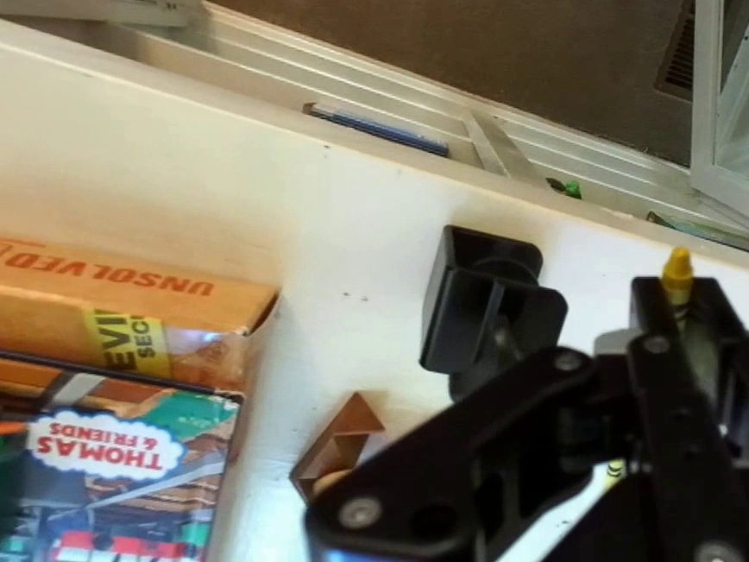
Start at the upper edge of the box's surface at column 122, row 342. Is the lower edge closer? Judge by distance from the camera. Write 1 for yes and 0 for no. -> 0
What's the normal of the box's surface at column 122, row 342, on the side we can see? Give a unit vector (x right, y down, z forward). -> x=-0.07, y=0.39, z=-0.92
